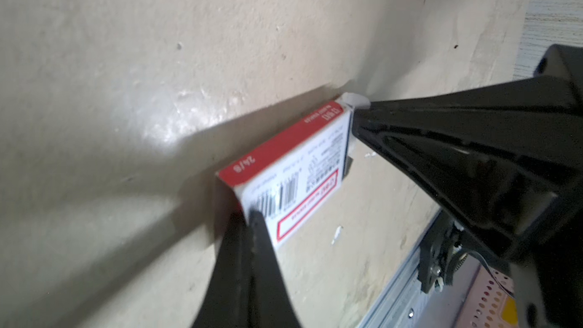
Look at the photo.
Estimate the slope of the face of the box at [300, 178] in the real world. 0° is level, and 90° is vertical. 4 degrees
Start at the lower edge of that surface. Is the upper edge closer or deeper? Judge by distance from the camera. closer
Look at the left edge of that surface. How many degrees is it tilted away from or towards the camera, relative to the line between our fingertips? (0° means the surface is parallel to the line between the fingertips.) 41 degrees towards
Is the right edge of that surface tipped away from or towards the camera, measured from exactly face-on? away
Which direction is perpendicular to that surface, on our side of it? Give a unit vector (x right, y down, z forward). x=0.77, y=0.39, z=-0.51
